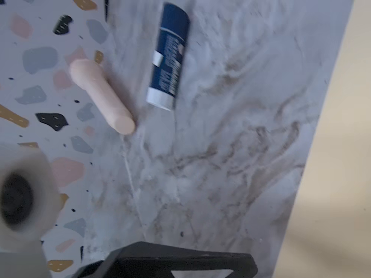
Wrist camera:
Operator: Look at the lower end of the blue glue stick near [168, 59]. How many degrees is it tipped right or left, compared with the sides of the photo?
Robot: Left by 11 degrees
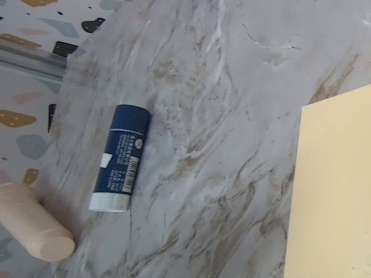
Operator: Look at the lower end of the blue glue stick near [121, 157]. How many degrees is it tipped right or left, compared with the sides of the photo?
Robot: Left by 14 degrees
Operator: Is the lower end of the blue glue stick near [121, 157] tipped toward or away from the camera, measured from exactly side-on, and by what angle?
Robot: Toward the camera by 10 degrees
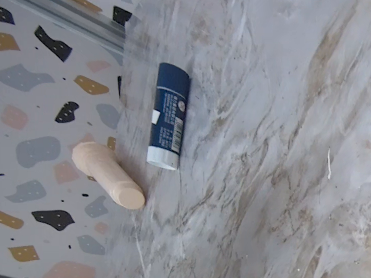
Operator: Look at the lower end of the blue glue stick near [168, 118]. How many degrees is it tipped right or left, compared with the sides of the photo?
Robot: Left by 8 degrees
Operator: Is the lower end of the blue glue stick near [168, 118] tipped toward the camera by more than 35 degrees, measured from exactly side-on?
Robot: No
